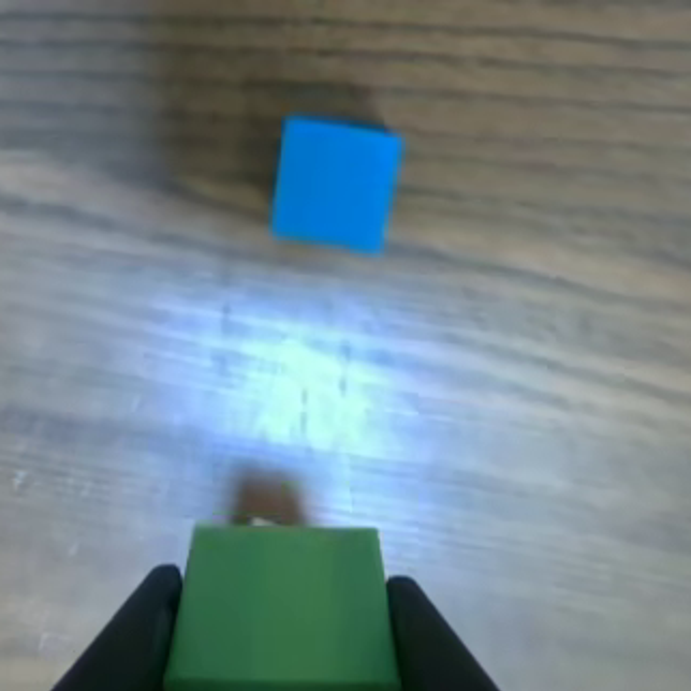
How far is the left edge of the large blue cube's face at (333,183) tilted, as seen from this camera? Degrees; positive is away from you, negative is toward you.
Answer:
0
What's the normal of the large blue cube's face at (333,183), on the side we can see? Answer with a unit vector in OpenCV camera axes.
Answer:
(0.02, 0.29, -0.96)
